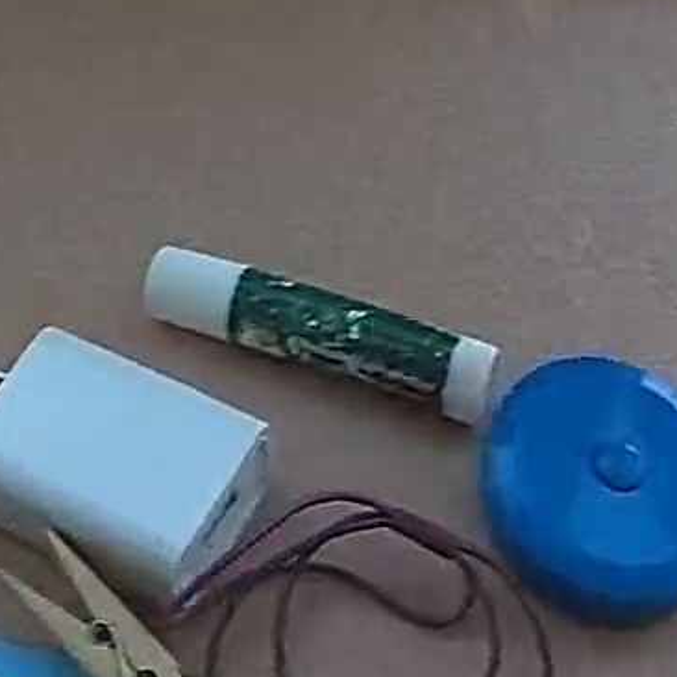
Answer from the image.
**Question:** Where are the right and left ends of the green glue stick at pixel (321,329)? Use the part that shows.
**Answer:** (493,385) and (145,281)

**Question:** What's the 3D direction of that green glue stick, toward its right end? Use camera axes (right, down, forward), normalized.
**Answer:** (0.95, 0.26, -0.19)

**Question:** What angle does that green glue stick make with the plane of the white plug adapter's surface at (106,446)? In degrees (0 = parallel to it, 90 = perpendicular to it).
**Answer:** 2 degrees

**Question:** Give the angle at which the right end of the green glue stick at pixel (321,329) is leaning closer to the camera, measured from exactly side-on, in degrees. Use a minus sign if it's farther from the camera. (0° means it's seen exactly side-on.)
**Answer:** 12

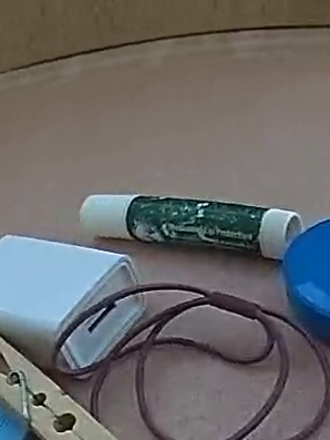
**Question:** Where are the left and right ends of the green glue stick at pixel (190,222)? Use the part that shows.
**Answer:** (80,212) and (299,239)

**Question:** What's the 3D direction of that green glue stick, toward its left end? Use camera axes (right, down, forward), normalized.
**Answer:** (-0.85, -0.09, 0.52)

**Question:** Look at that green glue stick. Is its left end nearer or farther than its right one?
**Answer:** farther

